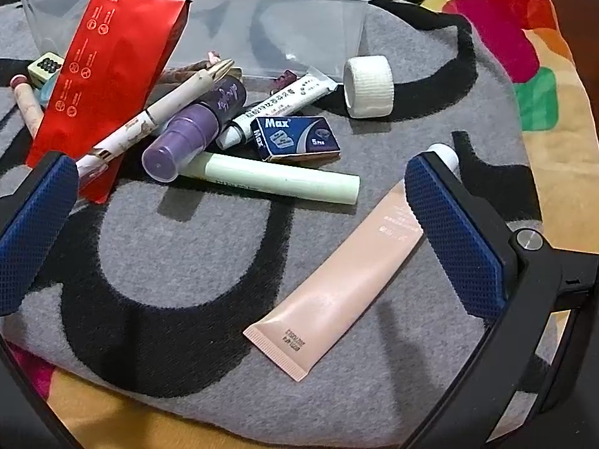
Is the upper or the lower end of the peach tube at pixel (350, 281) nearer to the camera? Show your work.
Ends: upper (420, 191); lower (271, 361)
Axis, lower to upper (right, down, forward): (0.65, -0.65, 0.39)
Result: Lower
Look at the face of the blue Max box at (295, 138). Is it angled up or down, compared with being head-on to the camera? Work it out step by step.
Normal (right, down, forward): (0.43, -0.43, -0.79)
Result: Up
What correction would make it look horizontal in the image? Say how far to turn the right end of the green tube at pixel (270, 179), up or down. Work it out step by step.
Ends: right (358, 193); left (181, 160)
Result: Turn it up by 10°
